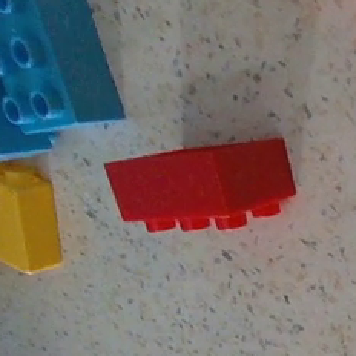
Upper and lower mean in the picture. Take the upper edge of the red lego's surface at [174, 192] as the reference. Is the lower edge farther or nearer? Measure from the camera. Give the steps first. Normal (right, down, forward): [-0.73, 0.20, -0.65]
Result: farther
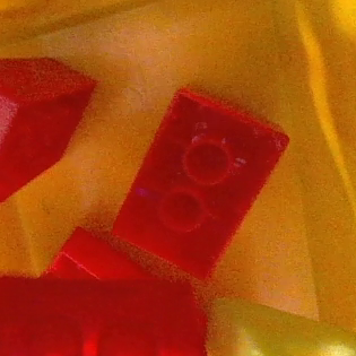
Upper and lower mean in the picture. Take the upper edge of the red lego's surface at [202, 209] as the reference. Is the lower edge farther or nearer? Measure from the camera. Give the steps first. Normal (right, down, forward): [-0.12, 0.26, -0.96]
Result: farther
